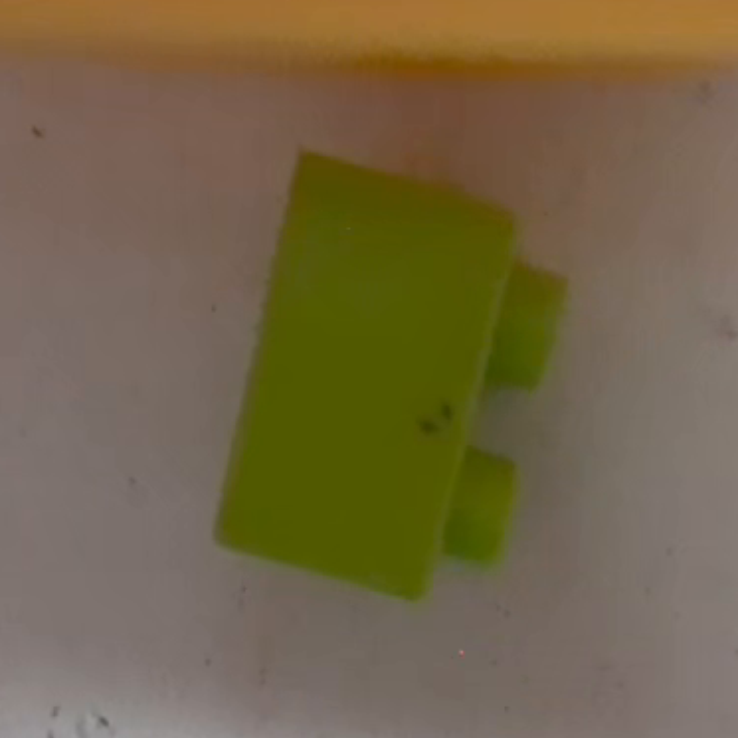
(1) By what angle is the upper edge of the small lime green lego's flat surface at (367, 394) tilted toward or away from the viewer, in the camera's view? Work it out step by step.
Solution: Normal (right, down, forward): (-0.09, 0.02, -1.00)
Result: toward by 2 deg
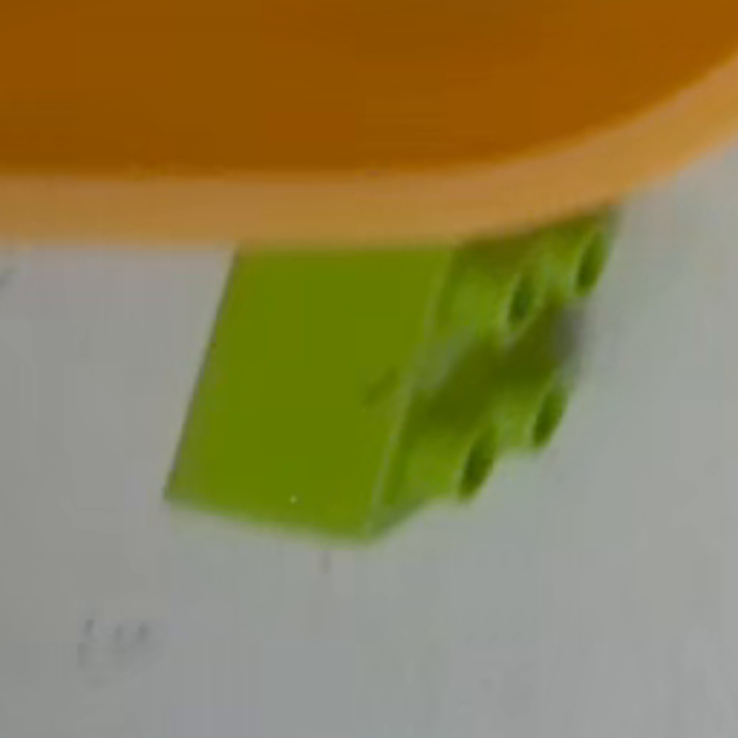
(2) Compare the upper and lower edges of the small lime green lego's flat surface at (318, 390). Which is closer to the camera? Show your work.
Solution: Normal (right, down, forward): (-0.43, 0.22, -0.87)
Result: upper
